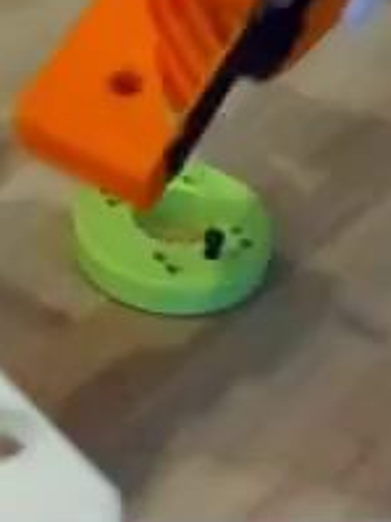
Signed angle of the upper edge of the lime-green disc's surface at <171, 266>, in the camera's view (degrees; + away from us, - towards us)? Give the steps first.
Normal (right, down, forward): [0.12, -0.71, -0.70]
Result: 45
